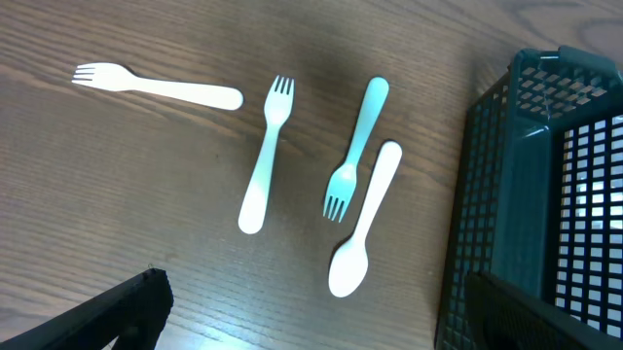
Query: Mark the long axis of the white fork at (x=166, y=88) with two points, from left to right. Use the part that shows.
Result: (x=72, y=70) and (x=242, y=102)
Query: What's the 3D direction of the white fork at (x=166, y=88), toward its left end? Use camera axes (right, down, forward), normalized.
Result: x=-0.98, y=-0.17, z=-0.09
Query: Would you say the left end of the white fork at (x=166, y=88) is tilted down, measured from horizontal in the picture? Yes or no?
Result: no
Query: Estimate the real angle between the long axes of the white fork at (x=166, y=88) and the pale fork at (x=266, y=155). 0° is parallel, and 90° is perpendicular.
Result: 87°
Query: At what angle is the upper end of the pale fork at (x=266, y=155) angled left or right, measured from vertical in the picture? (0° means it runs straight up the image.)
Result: right by 14°
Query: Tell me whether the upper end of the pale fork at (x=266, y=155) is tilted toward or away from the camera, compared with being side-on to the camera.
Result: away from the camera
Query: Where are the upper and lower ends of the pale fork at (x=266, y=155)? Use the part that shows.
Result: (x=285, y=77) and (x=247, y=233)
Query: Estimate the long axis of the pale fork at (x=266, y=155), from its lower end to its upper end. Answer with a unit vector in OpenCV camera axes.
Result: x=0.20, y=-0.96, z=0.18
